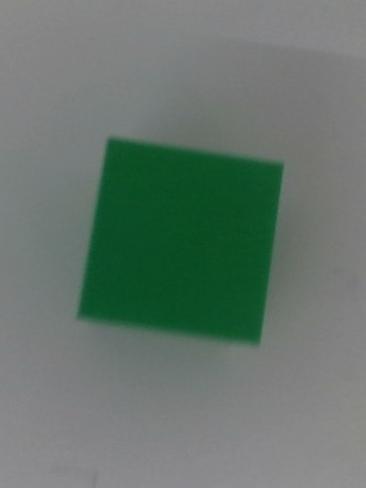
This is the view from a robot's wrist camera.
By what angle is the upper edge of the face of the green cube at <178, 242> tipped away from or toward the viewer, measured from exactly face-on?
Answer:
5° away from the viewer
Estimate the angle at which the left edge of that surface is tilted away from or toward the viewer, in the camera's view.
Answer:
5° toward the viewer
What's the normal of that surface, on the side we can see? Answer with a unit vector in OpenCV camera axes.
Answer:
x=0.09, y=-0.08, z=-0.99
